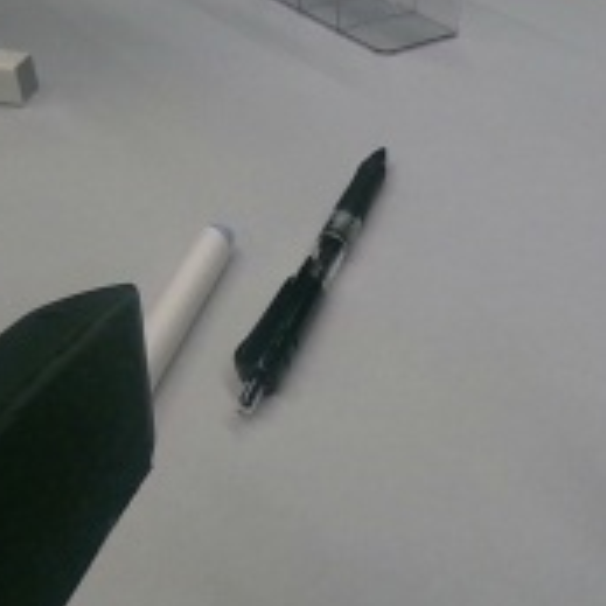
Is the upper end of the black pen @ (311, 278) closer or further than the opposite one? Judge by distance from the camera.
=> Further
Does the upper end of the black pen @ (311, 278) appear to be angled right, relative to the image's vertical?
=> Yes
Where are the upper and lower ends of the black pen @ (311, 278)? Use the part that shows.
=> (388, 151) and (233, 409)
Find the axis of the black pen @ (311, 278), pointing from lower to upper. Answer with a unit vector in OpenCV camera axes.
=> [0.37, -0.63, 0.68]
